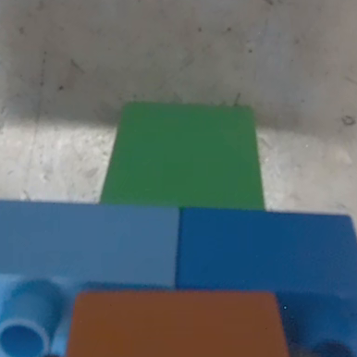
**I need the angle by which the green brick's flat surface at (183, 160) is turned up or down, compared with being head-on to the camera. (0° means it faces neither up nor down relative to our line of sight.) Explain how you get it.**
Normal (right, down, forward): (0.05, -0.74, -0.67)
Result: up by 49 degrees

